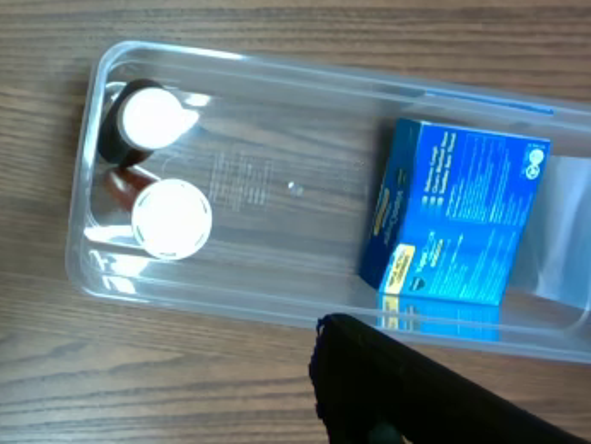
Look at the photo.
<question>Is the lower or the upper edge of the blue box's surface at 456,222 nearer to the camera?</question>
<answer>upper</answer>
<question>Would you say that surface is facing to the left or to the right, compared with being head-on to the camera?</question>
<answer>right</answer>
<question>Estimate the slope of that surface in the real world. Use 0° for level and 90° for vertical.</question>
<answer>7°</answer>
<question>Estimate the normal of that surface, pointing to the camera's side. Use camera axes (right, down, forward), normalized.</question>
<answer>(0.39, 0.25, -0.88)</answer>
